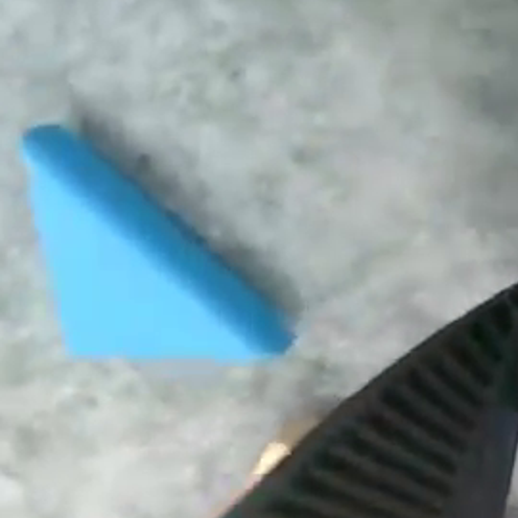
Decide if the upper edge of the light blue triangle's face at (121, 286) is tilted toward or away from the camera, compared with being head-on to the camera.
Toward the camera
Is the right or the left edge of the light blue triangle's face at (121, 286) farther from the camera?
The left edge
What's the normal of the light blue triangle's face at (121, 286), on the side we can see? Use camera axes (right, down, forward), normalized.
x=-0.49, y=0.39, z=-0.78
